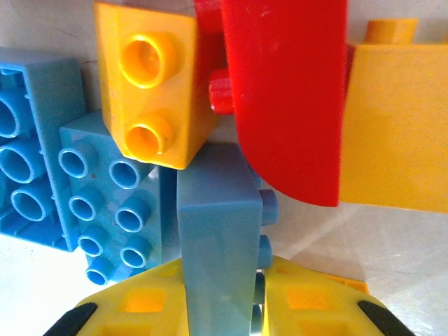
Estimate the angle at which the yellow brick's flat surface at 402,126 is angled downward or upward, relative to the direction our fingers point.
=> 3 deg downward
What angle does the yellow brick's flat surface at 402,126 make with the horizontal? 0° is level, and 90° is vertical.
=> 1 deg
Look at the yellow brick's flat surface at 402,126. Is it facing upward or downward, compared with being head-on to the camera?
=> downward
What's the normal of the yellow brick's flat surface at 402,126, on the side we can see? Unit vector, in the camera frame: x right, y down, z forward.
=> [-0.20, 0.47, -0.86]
